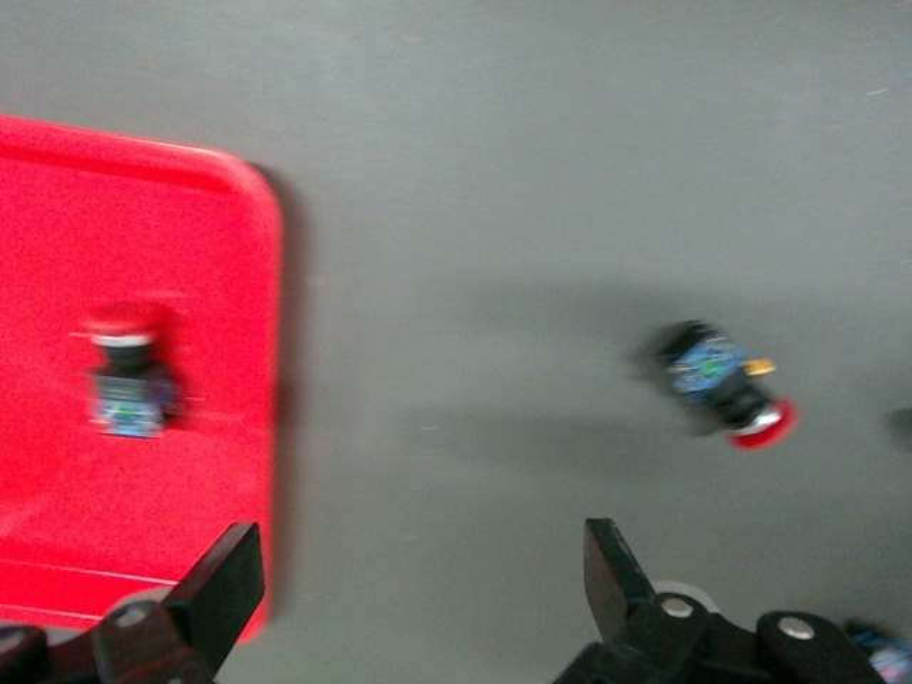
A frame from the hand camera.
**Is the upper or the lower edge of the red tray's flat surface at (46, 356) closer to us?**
upper

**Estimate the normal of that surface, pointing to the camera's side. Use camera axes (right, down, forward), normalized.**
x=-0.04, y=0.31, z=-0.95

